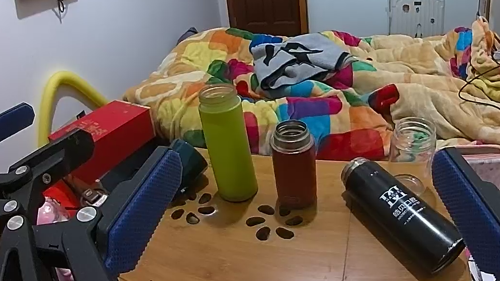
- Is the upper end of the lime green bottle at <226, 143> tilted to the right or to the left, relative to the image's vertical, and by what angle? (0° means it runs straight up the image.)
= 13 deg left.
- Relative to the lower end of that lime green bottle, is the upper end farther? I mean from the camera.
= No.
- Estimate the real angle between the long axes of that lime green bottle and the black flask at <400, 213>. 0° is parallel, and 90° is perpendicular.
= 87 deg.
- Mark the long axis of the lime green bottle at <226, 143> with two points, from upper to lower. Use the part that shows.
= <215, 84> and <241, 201>
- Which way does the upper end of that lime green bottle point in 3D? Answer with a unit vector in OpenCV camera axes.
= [-0.15, -0.85, -0.51]
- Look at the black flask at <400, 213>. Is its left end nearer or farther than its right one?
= Farther.
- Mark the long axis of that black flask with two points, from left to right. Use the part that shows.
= <347, 163> and <453, 260>
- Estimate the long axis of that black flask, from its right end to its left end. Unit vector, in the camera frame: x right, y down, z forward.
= [-0.29, -0.50, 0.82]
